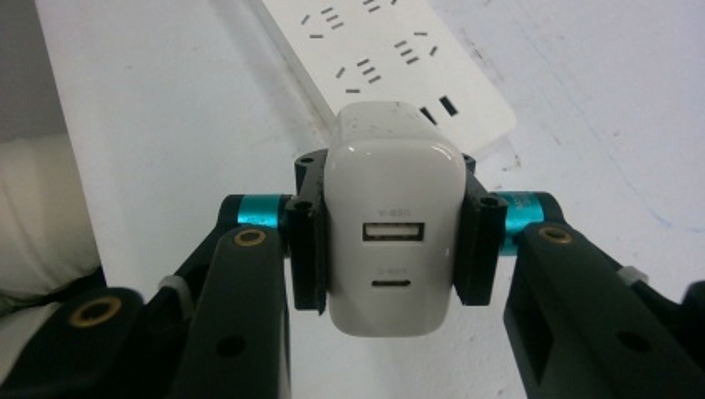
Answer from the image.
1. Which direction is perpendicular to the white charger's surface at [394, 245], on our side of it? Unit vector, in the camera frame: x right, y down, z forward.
x=0.01, y=0.37, z=-0.93
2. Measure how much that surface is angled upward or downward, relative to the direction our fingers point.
3 degrees down
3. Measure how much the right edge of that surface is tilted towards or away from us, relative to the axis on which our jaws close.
0 degrees
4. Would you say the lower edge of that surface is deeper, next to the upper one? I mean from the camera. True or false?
true
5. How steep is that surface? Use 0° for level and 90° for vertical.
38 degrees
